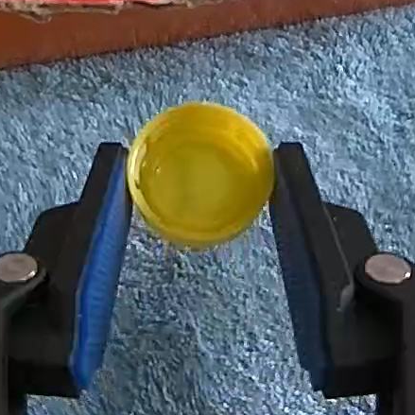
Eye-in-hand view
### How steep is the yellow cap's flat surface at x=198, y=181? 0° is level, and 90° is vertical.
10°

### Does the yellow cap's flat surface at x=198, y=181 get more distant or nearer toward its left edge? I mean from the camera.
Nearer

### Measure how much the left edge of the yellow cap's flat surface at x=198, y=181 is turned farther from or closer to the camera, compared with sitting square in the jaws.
7° closer

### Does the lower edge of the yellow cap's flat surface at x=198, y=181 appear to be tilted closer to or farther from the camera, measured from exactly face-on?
Closer

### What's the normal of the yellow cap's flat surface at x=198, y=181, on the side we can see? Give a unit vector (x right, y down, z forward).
(0.15, -0.21, -0.96)

